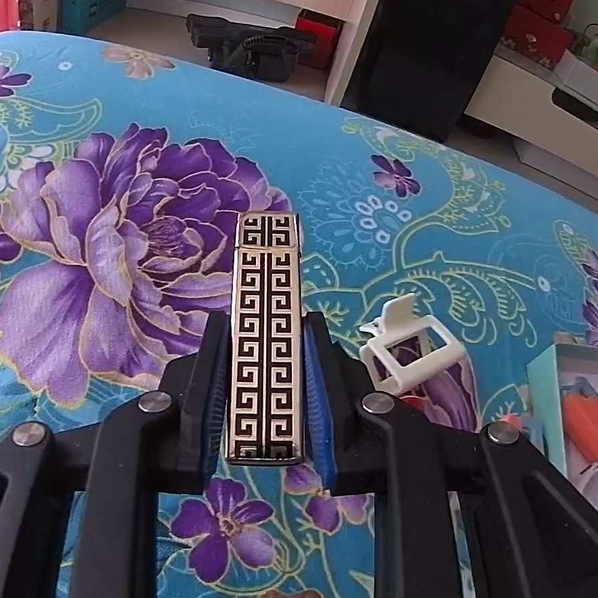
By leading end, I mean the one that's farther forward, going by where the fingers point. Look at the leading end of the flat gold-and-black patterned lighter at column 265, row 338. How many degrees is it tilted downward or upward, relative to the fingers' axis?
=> Upward by 37 degrees
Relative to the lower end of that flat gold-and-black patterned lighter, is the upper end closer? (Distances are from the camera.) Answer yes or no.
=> No
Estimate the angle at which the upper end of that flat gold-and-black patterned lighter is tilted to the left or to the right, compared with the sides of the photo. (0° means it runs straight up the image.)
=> To the right by 1 degree
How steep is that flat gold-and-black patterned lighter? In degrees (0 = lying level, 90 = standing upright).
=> 6 degrees
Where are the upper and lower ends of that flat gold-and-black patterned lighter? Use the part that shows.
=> column 267, row 210 and column 262, row 465
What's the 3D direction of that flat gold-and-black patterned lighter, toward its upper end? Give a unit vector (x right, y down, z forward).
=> (-0.02, -0.90, 0.44)
